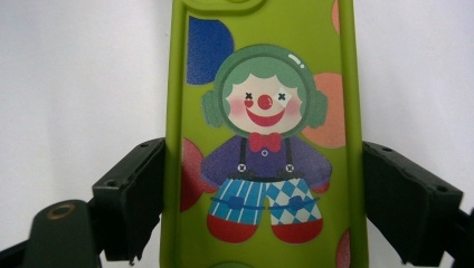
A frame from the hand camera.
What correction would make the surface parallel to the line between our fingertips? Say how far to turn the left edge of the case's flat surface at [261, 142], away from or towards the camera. turn it towards the camera by 2 degrees
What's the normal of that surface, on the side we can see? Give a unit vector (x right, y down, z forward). [-0.03, -0.14, -0.99]
